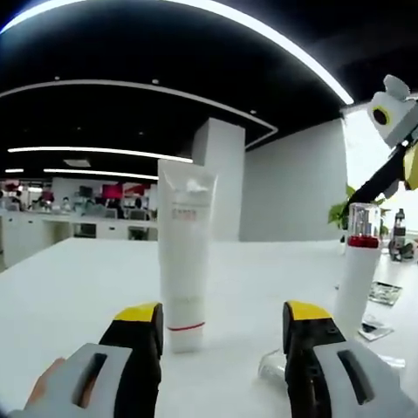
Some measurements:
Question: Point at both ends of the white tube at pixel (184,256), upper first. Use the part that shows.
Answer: (189,160) and (186,352)

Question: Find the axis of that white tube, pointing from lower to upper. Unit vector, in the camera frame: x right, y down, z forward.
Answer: [0.04, -1.00, 0.07]

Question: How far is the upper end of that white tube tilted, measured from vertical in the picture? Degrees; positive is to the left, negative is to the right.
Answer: -1

